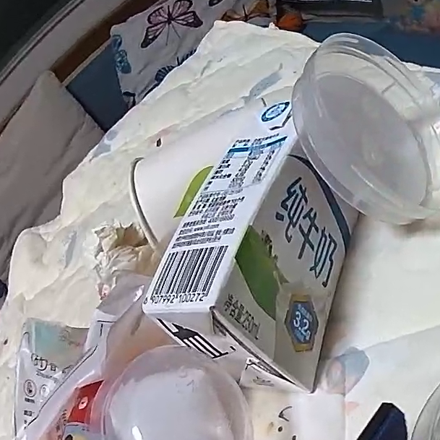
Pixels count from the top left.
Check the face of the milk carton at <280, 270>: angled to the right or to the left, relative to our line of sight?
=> Right.
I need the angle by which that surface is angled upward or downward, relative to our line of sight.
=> 4 degrees up.
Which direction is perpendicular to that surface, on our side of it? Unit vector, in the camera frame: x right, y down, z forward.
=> x=0.71, y=-0.09, z=-0.70
